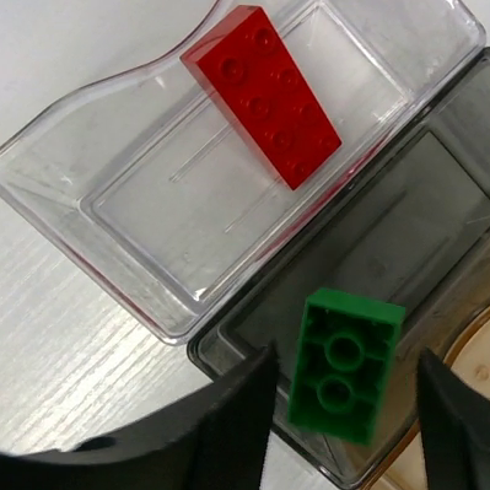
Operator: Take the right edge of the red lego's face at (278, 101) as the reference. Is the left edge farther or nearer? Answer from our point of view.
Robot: nearer
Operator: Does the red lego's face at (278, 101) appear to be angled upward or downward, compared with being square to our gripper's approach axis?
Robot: up
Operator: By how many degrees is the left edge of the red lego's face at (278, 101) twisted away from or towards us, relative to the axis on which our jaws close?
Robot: 33° towards
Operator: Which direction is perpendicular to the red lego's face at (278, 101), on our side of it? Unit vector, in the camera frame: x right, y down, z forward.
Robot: x=0.34, y=0.32, z=-0.89
